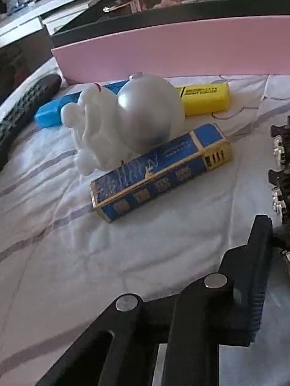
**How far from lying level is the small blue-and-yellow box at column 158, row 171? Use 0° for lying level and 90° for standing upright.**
0°

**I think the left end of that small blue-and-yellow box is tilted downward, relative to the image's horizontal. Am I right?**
Yes

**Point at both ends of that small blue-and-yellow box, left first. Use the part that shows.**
column 93, row 207 and column 226, row 137

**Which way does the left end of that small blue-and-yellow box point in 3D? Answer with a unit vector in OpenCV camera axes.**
(-0.88, 0.46, 0.11)

